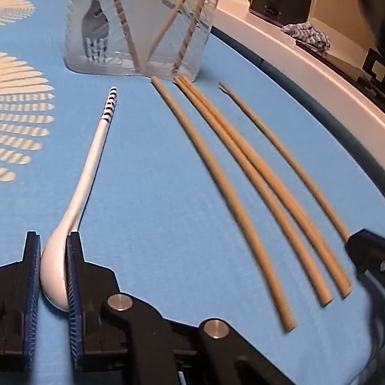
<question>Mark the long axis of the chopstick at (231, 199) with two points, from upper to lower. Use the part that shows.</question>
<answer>(153, 76) and (291, 329)</answer>
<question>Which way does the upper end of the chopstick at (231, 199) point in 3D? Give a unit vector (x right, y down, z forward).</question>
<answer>[-0.36, -0.71, 0.61]</answer>
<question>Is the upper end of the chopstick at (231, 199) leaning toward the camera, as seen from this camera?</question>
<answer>Nope.</answer>
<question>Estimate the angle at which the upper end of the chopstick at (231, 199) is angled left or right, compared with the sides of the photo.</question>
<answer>Left by 29°.</answer>
